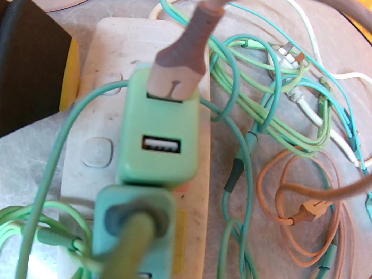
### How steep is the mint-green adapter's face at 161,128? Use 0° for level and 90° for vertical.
2°

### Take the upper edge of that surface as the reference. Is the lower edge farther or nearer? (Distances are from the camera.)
Nearer

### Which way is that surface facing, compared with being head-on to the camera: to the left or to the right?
Right

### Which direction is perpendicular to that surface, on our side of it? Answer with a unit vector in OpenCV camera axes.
[0.25, -0.32, -0.92]

